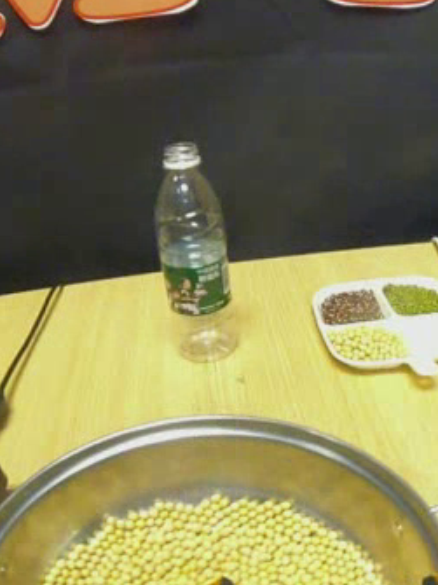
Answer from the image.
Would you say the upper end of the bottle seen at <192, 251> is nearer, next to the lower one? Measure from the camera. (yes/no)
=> Yes.
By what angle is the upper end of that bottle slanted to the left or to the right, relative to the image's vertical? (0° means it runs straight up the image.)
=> Left by 7°.
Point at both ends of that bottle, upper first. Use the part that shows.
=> <180, 141> and <208, 360>
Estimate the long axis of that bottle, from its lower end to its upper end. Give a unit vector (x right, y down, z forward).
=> [-0.11, -0.93, -0.34]
